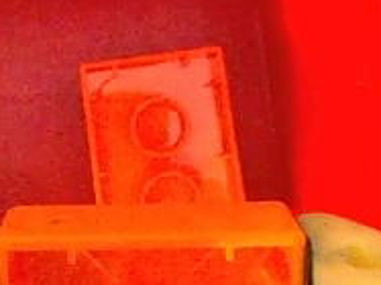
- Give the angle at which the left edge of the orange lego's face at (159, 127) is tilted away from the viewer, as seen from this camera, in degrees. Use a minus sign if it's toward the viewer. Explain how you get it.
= Normal (right, down, forward): [0.08, 0.01, -1.00]
Result: -3
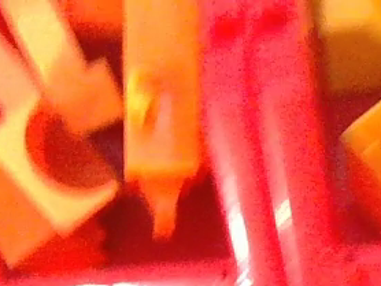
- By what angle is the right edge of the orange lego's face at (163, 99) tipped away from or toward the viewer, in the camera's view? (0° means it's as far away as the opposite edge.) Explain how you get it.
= Normal (right, down, forward): [0.06, -0.27, -0.96]
Result: away from the viewer by 1°
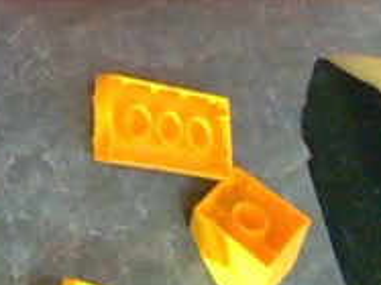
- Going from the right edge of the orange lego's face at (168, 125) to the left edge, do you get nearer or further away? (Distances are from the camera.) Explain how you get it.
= Normal (right, down, forward): [0.68, 0.01, -0.73]
Result: nearer
